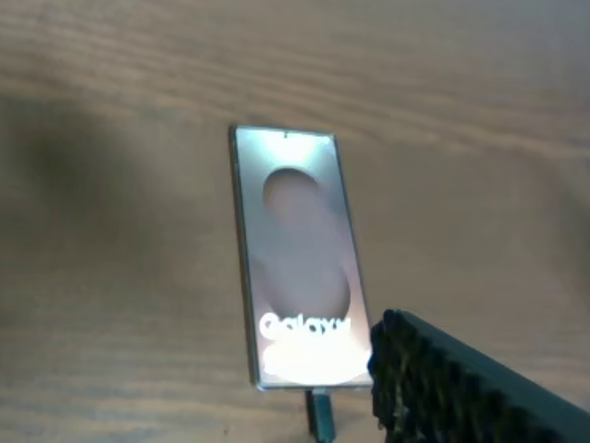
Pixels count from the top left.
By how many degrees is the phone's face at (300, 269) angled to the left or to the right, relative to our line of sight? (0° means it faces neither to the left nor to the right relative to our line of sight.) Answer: right by 31 degrees
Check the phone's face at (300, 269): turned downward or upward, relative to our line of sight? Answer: up
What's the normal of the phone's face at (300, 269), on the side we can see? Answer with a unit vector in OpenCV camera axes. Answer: (0.49, -0.30, -0.82)
